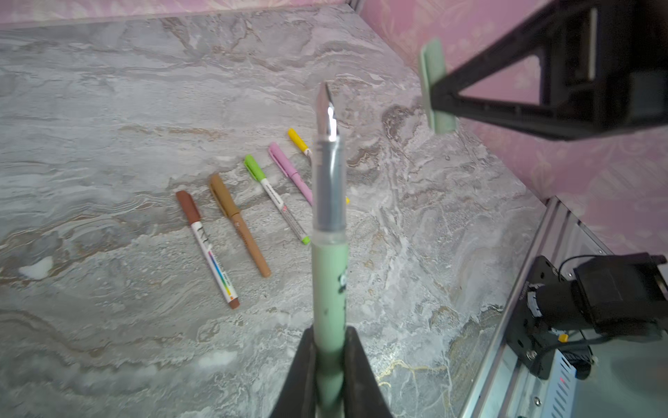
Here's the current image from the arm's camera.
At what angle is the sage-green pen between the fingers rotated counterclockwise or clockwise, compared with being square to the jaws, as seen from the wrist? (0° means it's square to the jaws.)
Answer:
0°
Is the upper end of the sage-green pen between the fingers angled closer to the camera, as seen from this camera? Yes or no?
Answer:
Yes
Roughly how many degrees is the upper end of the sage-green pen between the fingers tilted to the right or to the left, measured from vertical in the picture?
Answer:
0°
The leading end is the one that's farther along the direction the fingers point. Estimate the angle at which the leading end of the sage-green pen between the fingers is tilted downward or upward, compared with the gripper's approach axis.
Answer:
Up by 74°
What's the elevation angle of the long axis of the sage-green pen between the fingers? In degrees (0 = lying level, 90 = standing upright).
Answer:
37°
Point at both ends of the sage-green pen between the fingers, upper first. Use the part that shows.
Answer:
<328, 82> and <330, 416>
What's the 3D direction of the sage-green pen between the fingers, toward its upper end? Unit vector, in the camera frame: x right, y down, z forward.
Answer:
x=0.00, y=-0.98, z=-0.20
